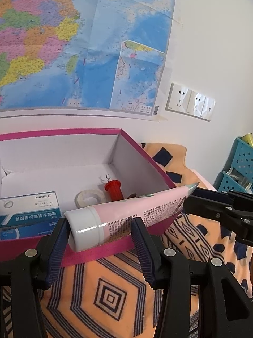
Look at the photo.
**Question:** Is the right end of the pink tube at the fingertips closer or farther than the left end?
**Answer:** farther

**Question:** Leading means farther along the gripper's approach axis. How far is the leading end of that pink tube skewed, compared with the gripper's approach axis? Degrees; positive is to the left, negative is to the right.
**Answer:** -62

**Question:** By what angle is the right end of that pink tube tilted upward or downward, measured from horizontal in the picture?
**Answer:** 19° upward

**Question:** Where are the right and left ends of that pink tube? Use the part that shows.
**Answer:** (197, 190) and (66, 234)

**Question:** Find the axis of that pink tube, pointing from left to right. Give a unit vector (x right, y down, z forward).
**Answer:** (0.80, -0.11, 0.60)

